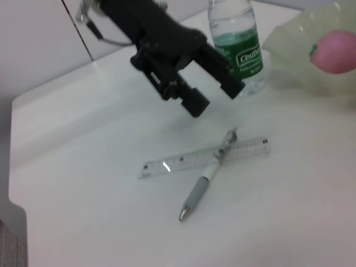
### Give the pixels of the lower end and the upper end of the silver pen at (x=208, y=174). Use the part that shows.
(x=180, y=220) and (x=235, y=130)

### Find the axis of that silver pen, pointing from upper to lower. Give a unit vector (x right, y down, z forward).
[-0.46, 0.58, -0.67]

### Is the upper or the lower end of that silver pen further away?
Upper.

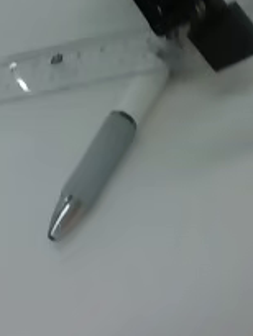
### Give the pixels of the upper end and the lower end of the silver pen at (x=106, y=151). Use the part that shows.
(x=160, y=63) and (x=52, y=240)

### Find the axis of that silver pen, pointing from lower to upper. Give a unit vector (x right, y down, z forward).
[0.43, -0.73, 0.54]

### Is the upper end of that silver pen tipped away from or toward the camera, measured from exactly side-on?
Away.

